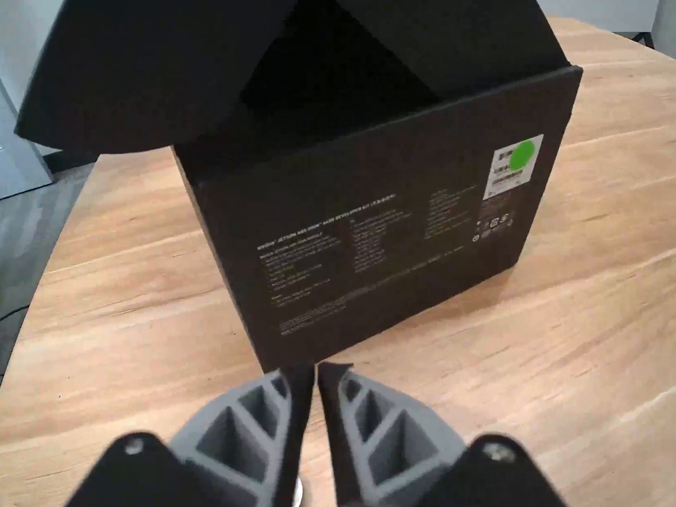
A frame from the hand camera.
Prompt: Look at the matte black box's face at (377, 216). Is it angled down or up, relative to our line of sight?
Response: down

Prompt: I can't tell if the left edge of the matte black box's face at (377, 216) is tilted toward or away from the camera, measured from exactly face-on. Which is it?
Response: toward

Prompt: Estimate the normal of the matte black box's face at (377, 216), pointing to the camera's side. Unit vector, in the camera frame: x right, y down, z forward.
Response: [0.47, 0.62, -0.63]

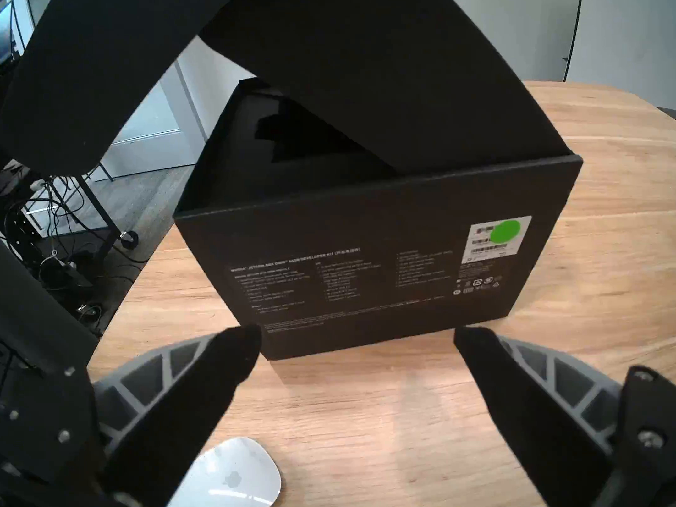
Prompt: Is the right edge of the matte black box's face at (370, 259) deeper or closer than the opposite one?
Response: deeper

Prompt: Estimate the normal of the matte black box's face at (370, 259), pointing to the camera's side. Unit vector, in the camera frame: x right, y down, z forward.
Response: [0.11, 0.72, -0.69]

